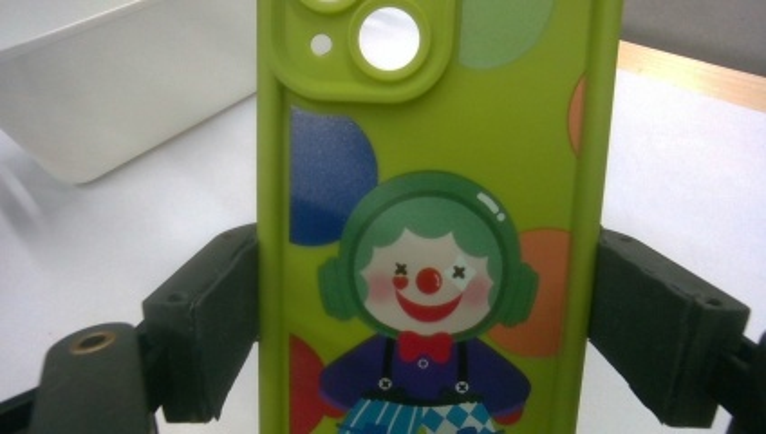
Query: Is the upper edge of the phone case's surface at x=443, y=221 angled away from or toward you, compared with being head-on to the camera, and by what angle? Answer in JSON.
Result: {"direction": "toward", "degrees": 8}
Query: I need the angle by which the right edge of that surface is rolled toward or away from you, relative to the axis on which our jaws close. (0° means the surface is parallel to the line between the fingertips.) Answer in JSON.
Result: {"direction": "toward", "degrees": 2}
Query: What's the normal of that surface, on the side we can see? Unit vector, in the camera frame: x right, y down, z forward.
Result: [-0.03, 0.12, -0.99]
